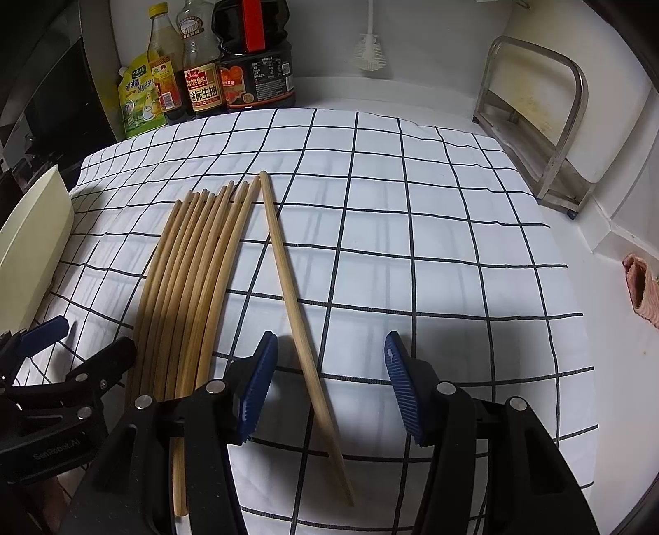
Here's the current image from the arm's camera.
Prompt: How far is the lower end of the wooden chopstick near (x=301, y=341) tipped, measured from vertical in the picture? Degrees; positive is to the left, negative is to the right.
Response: -15

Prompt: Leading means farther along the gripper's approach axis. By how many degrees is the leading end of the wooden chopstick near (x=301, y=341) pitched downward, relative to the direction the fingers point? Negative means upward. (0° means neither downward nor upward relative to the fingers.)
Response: -44

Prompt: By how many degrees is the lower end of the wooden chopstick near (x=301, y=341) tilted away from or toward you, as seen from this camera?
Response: 32 deg toward me

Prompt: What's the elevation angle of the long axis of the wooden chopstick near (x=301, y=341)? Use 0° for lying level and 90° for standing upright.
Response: 0 deg

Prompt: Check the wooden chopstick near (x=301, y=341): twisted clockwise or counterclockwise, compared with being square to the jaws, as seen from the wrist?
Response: counterclockwise

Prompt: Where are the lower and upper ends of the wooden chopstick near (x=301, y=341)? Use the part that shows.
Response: (x=354, y=505) and (x=263, y=171)

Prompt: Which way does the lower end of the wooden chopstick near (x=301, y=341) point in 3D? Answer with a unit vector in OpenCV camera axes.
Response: (0.28, 0.79, -0.54)

